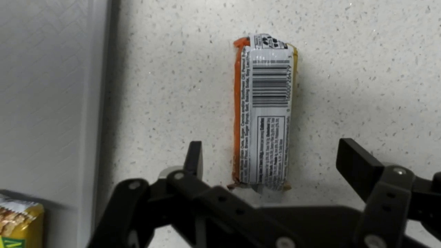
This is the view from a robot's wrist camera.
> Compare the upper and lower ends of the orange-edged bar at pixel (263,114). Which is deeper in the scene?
The lower end.
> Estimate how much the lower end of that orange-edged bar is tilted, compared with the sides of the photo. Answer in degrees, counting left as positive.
3
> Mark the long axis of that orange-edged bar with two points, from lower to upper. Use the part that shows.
(258,194) and (267,33)
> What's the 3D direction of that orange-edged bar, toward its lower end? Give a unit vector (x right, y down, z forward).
[-0.02, 0.98, 0.20]
